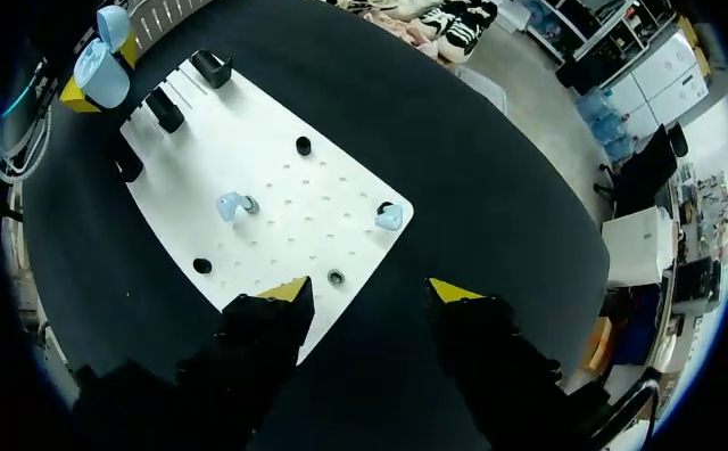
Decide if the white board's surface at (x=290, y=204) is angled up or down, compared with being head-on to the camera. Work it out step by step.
Normal (right, down, forward): (0.17, -0.15, -0.97)
Result: up

